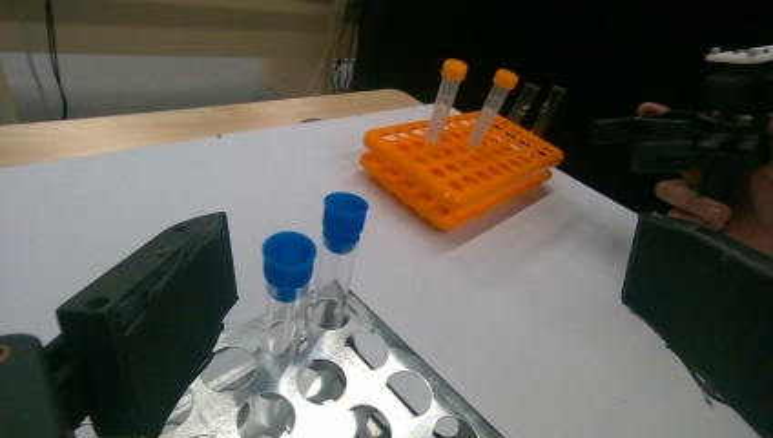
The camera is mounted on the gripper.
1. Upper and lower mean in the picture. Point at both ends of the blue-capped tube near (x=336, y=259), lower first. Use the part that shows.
(x=326, y=329) and (x=345, y=192)
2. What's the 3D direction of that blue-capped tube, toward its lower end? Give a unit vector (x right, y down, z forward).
(-0.18, 0.76, 0.62)
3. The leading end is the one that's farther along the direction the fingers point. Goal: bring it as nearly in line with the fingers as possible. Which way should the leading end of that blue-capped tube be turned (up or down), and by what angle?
Turn it up by 68 deg.
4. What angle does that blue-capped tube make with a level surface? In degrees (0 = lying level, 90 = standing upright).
85 deg.
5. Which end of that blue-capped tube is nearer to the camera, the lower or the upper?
The upper end.
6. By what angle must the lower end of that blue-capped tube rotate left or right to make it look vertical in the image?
Turn it right by 8 deg.
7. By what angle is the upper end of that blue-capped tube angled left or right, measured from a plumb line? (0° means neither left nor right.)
Left by 4 deg.
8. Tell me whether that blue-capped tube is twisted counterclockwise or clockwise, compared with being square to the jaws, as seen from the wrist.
Clockwise.
